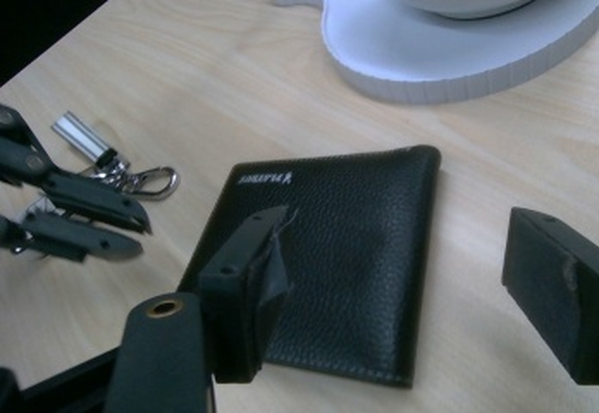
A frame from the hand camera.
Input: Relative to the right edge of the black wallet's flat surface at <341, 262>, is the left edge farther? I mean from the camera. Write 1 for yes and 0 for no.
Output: 1
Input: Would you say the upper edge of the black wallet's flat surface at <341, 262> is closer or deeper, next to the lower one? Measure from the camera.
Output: Deeper
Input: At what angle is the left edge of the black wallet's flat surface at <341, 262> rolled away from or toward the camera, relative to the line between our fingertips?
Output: 20 degrees away
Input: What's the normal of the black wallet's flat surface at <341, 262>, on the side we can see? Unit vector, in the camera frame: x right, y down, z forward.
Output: [-0.47, -0.49, -0.74]
